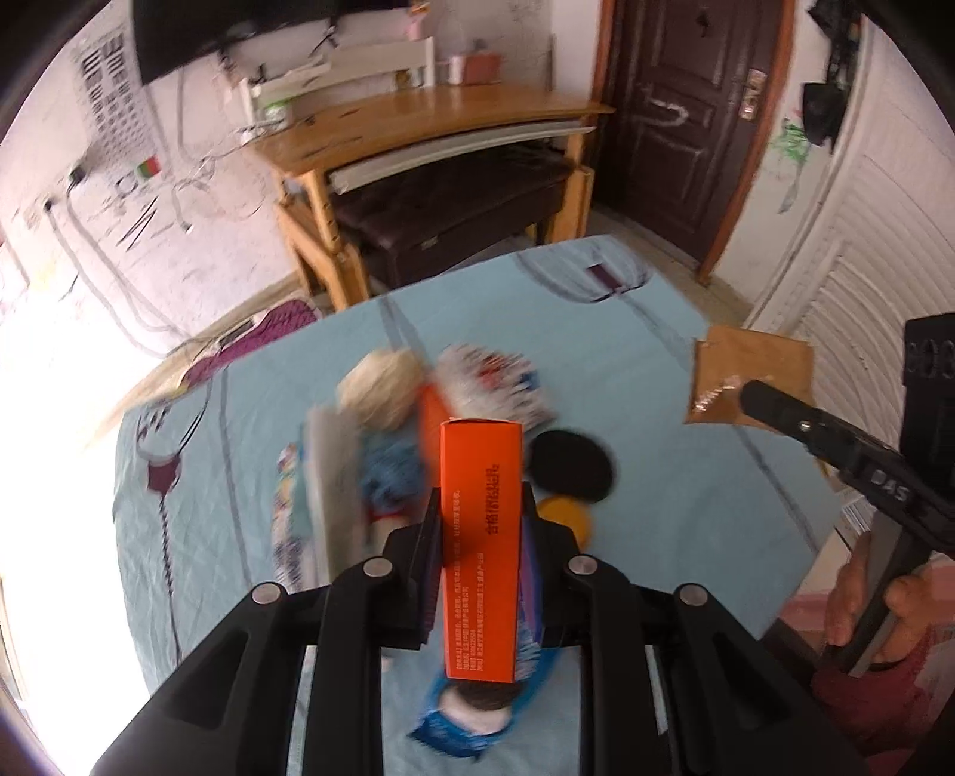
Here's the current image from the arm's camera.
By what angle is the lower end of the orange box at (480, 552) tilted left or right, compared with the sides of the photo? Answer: right by 1°
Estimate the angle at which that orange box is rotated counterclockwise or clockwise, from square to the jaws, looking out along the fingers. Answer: counterclockwise by 2°
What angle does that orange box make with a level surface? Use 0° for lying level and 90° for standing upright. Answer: 28°
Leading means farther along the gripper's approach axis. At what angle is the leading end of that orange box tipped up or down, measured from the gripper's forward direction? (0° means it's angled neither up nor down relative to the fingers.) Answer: up by 71°
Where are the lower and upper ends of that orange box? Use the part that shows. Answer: (483, 682) and (477, 419)
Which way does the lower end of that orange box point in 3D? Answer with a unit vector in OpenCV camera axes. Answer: x=0.02, y=0.99, z=-0.12
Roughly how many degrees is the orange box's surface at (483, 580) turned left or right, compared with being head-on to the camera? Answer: left by 5°
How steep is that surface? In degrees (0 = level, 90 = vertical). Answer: 30°
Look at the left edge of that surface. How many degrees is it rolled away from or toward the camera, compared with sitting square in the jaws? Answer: away from the camera by 6°
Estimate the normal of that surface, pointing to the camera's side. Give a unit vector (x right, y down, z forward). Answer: x=-0.10, y=-0.11, z=-0.99
